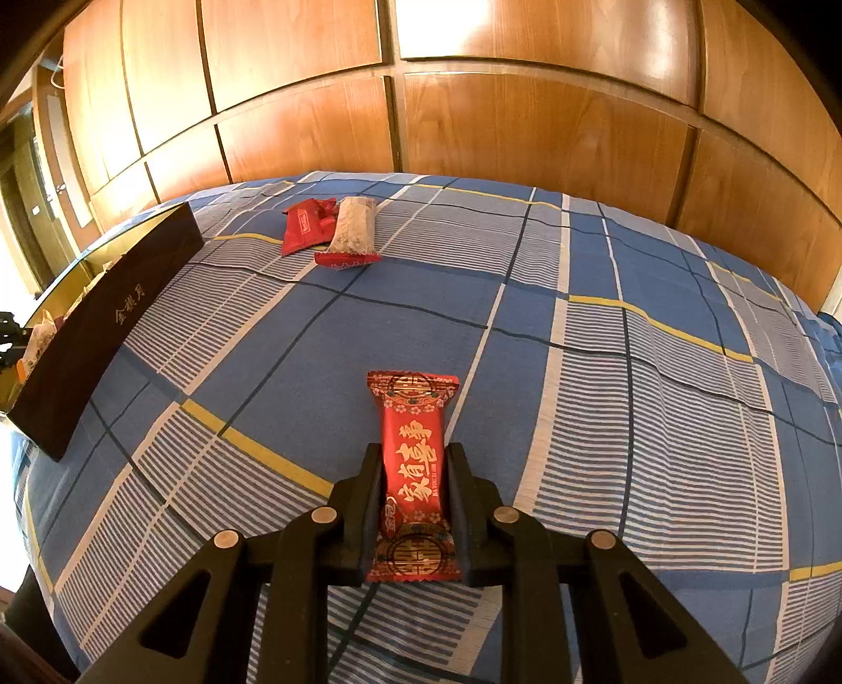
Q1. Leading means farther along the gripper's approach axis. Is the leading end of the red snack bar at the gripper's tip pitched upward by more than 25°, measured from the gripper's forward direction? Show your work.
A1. Ends: upper (411,369); lower (418,581)
Axis, lower to upper (right, down, forward): [-0.04, -0.80, 0.60]
Fingers: [-0.02, -0.18, 0.98]
Result: yes

